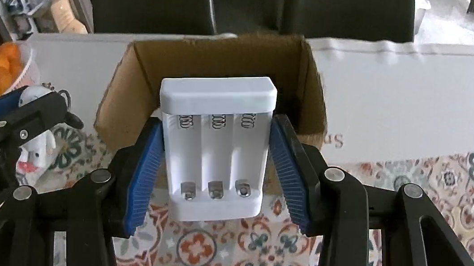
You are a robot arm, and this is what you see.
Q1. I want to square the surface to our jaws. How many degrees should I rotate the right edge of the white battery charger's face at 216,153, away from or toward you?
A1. turn it 1° toward me

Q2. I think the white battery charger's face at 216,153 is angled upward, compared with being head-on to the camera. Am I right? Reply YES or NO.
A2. NO

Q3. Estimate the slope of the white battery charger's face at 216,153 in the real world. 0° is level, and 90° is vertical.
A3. 62°

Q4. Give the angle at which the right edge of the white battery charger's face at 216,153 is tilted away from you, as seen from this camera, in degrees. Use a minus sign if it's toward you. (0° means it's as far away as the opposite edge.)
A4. 2

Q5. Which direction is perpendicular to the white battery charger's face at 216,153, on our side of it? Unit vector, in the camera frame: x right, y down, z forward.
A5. x=0.10, y=0.45, z=-0.89

